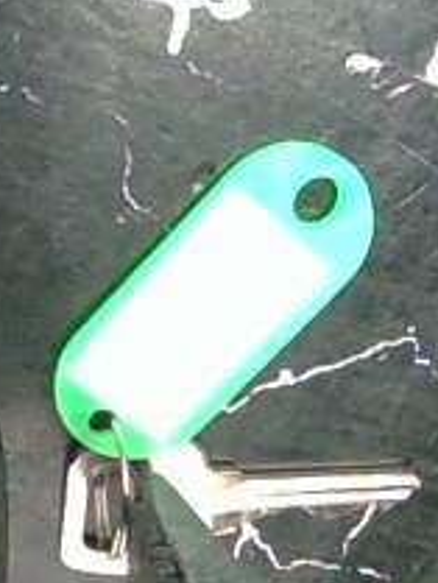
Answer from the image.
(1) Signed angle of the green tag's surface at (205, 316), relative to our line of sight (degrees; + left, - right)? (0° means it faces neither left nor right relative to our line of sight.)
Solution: -16
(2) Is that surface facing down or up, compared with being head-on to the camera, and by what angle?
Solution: 27 deg down
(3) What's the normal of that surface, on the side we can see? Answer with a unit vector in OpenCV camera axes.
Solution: (0.26, 0.42, -0.87)
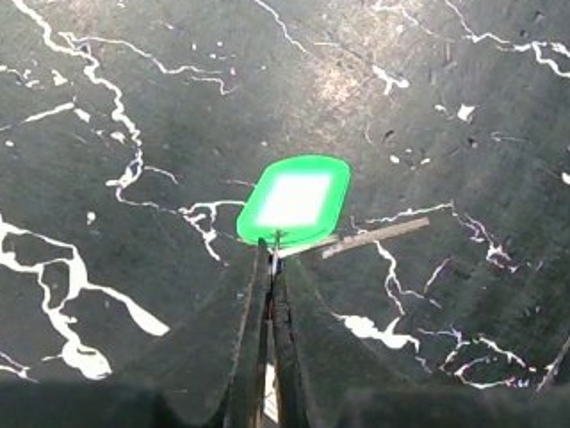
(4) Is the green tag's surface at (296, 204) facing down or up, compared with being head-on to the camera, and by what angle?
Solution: 42 deg up
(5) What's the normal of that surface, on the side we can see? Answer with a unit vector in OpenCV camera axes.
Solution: (0.00, -0.65, -0.76)
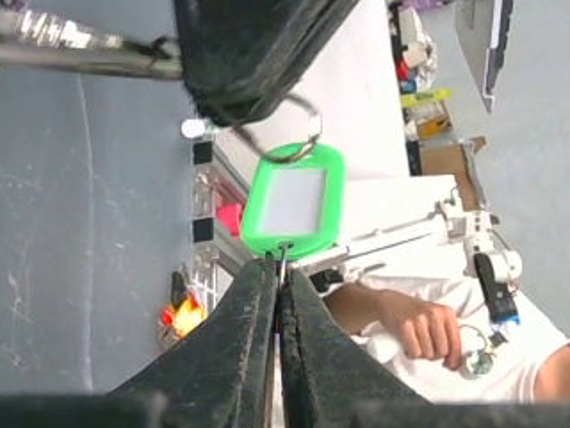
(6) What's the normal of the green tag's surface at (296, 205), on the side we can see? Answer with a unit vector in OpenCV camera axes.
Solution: (-0.01, -0.75, -0.66)
